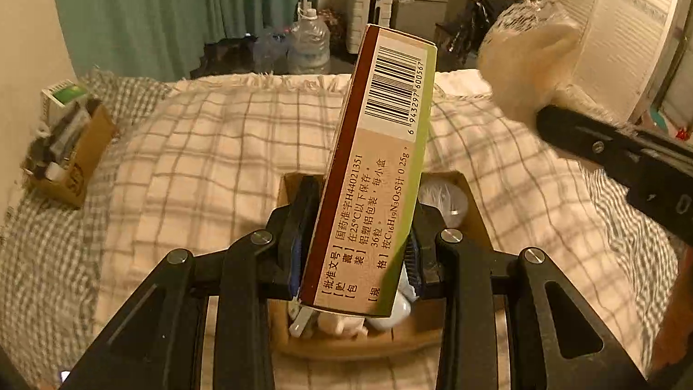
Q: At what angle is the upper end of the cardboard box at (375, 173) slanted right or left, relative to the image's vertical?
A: 12° right
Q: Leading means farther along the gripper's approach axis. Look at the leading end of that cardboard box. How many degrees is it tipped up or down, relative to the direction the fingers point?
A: 56° up
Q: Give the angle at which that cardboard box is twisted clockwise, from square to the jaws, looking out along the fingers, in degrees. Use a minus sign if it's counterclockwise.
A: 15
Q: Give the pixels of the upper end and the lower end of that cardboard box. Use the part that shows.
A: (402, 30) and (342, 314)
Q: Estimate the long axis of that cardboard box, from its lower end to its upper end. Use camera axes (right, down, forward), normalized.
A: x=0.22, y=-0.98, z=0.03
